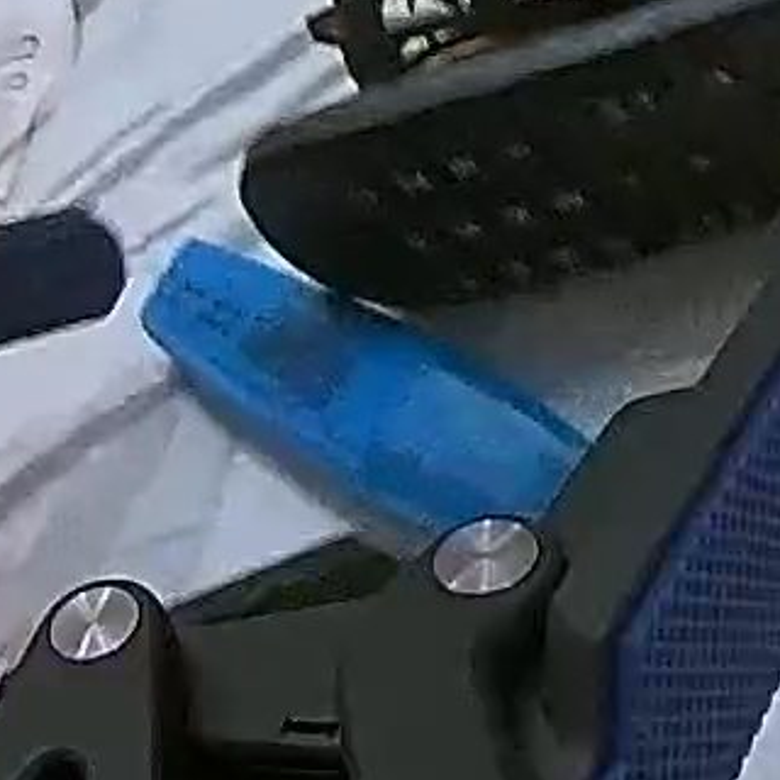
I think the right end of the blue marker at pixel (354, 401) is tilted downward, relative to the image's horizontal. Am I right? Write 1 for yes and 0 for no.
1
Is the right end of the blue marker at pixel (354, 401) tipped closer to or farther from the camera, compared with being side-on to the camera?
closer
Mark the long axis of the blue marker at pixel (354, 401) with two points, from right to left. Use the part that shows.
(567, 503) and (149, 286)
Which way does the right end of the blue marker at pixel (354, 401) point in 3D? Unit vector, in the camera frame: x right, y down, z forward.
[0.62, 0.26, -0.74]
